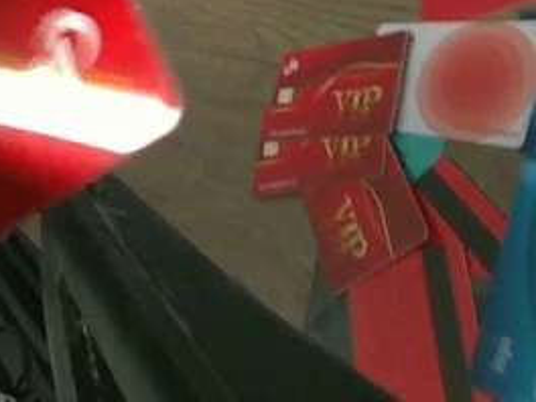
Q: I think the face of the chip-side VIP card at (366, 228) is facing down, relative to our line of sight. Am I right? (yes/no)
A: no
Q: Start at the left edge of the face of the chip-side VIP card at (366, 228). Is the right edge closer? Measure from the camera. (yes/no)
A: yes
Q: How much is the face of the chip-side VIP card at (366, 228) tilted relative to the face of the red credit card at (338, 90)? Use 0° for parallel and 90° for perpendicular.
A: 1°
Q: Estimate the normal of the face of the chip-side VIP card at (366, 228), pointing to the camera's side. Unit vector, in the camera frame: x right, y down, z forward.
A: x=-0.74, y=-0.34, z=-0.59
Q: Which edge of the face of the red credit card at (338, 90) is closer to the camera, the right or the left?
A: the right edge
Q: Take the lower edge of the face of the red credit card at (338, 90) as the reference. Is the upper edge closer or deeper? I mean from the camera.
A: deeper
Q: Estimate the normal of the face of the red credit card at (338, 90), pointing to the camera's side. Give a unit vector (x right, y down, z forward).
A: x=-0.74, y=-0.34, z=-0.58
